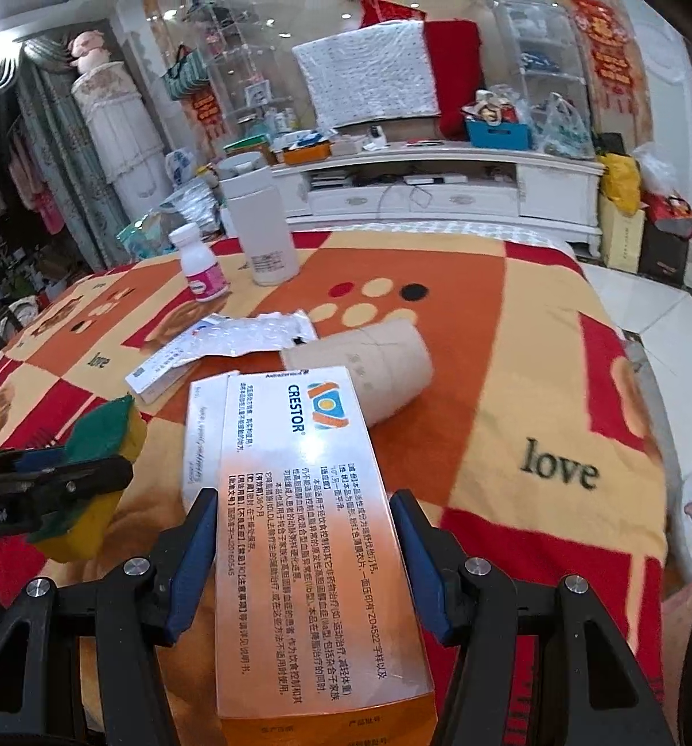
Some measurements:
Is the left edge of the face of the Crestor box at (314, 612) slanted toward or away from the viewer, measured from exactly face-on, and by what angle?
4° away.
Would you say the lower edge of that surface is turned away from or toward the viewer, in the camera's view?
Toward.
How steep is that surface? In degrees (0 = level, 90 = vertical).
9°.
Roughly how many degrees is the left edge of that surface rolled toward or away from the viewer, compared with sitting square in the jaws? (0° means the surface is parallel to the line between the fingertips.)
6° away.
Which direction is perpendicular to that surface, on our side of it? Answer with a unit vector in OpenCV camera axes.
(-0.02, -0.79, -0.61)
